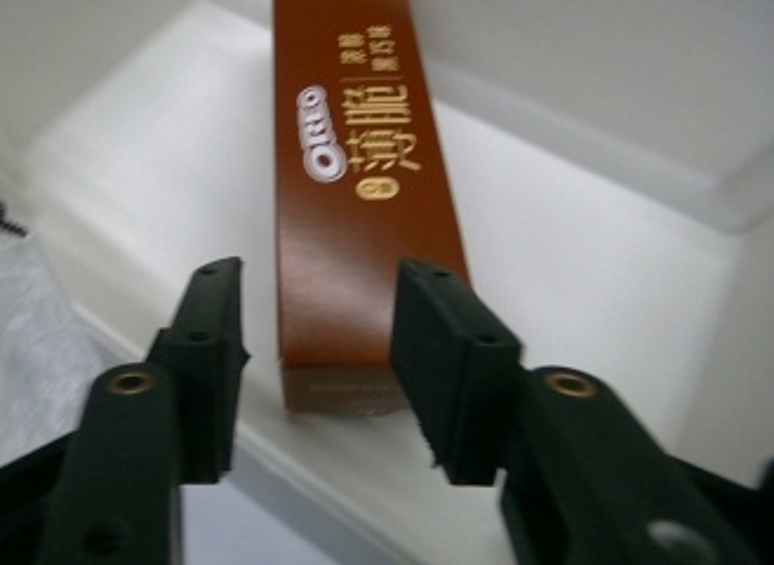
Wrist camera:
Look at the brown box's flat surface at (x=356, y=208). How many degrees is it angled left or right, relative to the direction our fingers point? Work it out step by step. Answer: Normal (right, down, forward): (0.16, -0.46, -0.87)
Fingers: (-0.21, -0.31, 0.93)
Result: Left by 3°
